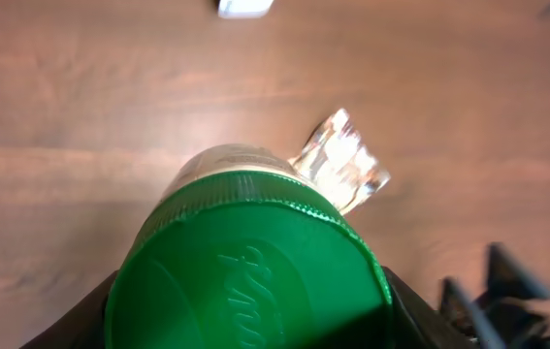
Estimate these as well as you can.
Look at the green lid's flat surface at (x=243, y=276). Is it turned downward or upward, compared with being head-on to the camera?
Down.

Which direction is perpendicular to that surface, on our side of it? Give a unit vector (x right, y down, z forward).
(0.19, 0.15, -0.97)

